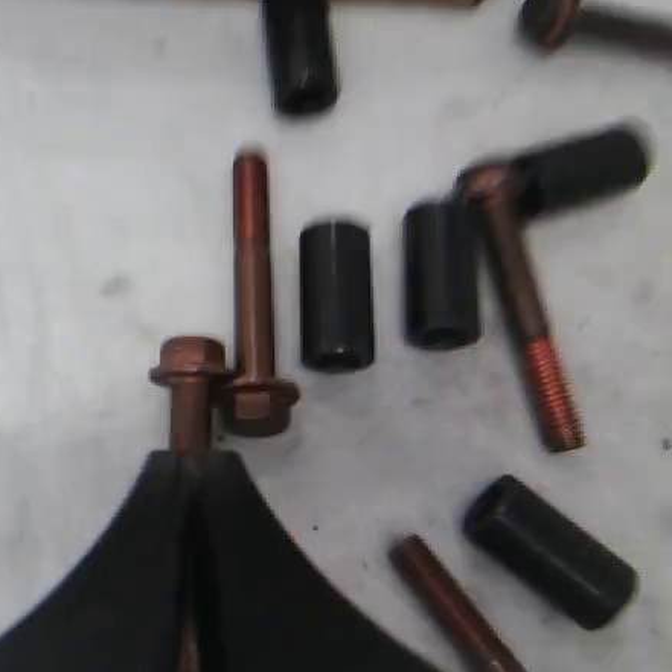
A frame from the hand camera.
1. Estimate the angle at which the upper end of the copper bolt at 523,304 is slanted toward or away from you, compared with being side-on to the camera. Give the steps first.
Ends: upper 484,164; lower 565,450
Axis, lower to upper (right, down, forward): x=-0.24, y=-0.97, z=-0.01
Result: Toward by 1 degree
